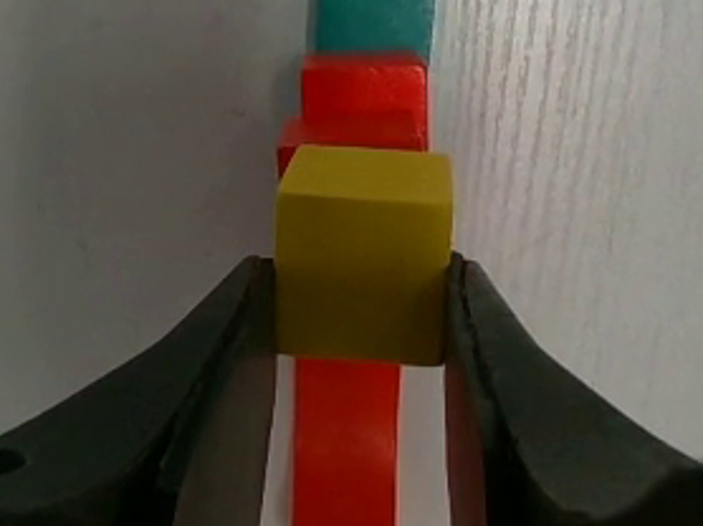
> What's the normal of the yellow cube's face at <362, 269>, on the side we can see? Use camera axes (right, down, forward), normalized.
x=-0.07, y=0.36, z=-0.93
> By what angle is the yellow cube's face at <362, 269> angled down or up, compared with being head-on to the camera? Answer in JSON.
{"direction": "down", "degrees": 21}
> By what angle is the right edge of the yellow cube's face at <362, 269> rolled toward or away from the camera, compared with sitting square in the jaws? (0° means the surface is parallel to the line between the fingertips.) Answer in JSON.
{"direction": "toward", "degrees": 1}
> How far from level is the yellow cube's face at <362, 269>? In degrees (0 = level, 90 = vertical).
5 degrees
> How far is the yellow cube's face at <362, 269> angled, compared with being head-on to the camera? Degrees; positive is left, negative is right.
3
